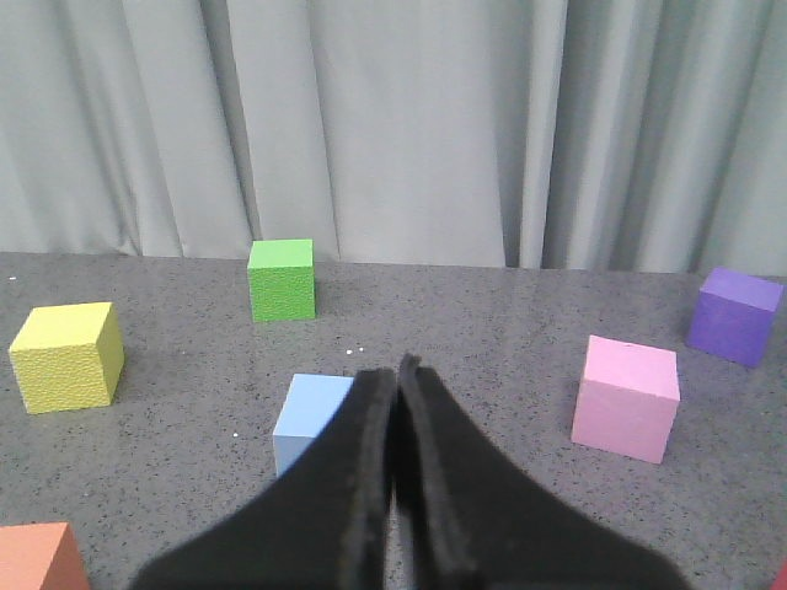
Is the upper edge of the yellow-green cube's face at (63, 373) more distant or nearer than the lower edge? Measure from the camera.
nearer

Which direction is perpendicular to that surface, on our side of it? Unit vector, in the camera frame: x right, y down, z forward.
(0.22, 0.50, -0.84)

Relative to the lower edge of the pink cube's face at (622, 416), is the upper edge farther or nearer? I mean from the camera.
nearer

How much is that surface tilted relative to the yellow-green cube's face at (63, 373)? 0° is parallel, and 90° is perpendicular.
35 degrees

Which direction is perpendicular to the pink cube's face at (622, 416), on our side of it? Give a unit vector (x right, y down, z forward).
(-0.37, 0.47, -0.80)

